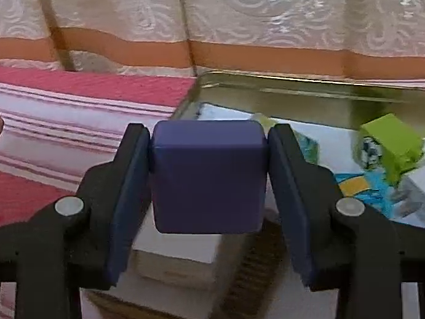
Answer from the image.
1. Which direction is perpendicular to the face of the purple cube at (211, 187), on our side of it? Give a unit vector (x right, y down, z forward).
[0.01, 0.56, -0.83]
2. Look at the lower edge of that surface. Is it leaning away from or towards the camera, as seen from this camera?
Away from the camera.
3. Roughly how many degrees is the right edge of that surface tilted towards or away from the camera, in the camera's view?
Away from the camera by 1 degree.
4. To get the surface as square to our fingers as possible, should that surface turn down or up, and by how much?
0 degrees.
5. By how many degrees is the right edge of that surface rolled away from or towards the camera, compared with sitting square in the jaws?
0 degrees.
